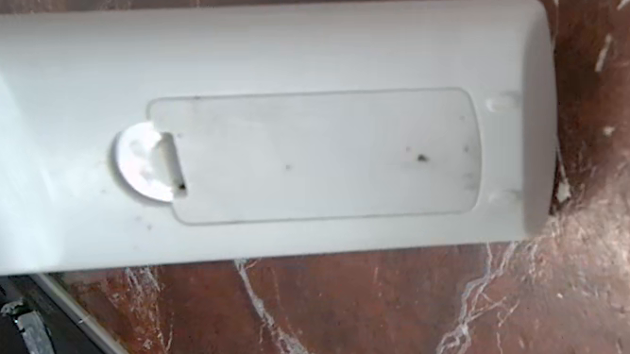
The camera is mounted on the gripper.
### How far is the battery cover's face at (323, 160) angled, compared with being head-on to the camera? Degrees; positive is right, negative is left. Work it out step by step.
Normal (right, down, forward): [-0.24, 0.35, -0.91]
Result: -14

